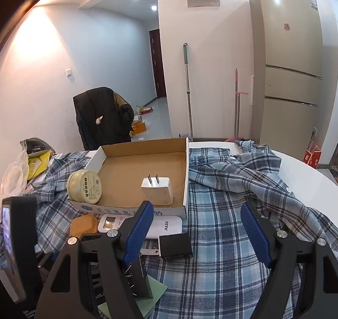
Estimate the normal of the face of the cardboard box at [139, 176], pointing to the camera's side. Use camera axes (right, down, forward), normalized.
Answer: (-0.16, -0.77, -0.62)
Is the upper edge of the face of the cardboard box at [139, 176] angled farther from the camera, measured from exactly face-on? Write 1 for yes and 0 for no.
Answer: 1
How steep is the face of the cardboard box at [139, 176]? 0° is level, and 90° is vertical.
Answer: 3°
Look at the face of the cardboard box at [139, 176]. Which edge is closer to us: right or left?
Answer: The right edge
